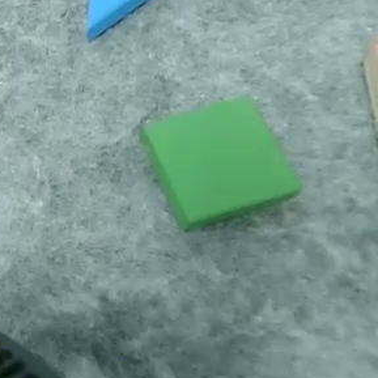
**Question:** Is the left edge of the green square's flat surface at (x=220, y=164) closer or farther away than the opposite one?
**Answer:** closer

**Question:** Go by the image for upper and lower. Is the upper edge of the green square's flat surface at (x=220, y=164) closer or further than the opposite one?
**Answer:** further

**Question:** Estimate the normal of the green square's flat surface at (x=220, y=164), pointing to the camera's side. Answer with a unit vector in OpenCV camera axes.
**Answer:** x=0.17, y=-0.41, z=-0.90

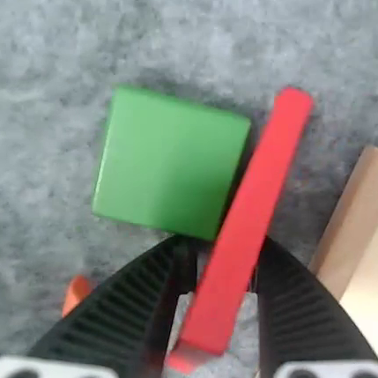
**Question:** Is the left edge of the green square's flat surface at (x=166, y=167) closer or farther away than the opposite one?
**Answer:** farther away

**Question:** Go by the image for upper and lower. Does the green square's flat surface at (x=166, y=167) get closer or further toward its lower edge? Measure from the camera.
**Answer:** further

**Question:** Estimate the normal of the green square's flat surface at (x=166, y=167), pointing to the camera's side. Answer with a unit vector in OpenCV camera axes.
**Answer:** x=-0.10, y=0.33, z=-0.94

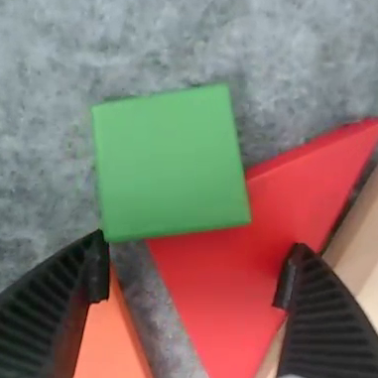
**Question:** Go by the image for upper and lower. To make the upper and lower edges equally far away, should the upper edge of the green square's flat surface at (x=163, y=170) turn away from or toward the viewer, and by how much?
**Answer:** turn it away from the viewer by 2 degrees

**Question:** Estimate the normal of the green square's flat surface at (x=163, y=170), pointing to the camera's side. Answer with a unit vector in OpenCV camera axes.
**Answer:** x=0.03, y=0.07, z=-1.00

